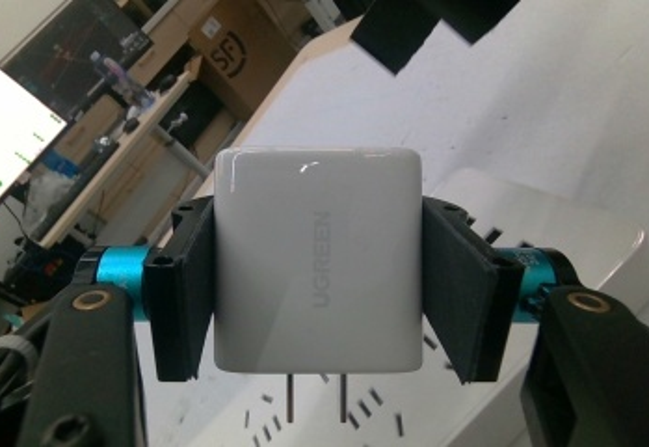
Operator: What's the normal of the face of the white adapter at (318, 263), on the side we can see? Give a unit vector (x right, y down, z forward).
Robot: x=0.07, y=-0.05, z=-1.00
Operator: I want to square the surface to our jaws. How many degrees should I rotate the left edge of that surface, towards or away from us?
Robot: Turn it towards us by 2 deg
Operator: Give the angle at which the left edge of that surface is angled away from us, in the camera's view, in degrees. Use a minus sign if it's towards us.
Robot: -3
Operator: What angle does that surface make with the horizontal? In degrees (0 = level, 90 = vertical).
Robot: 56 deg
